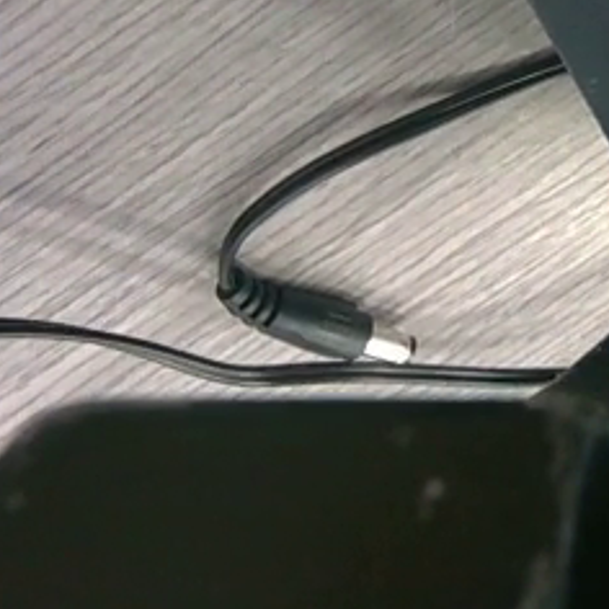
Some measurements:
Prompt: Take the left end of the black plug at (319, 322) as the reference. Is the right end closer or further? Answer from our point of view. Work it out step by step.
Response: Ends: right (412, 354); left (221, 288)
Axis, left to right (right, down, forward): [0.76, 0.31, 0.57]
Result: Further.

